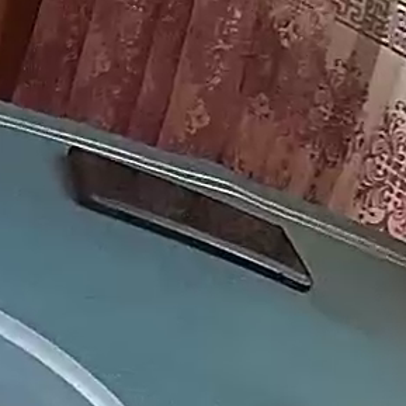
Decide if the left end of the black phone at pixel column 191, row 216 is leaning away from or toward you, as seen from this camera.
toward
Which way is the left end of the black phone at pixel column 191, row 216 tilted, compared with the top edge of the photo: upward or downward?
up
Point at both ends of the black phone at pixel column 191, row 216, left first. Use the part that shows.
column 62, row 168 and column 316, row 270
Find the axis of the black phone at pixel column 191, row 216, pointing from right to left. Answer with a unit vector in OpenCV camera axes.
[-0.89, -0.30, -0.36]
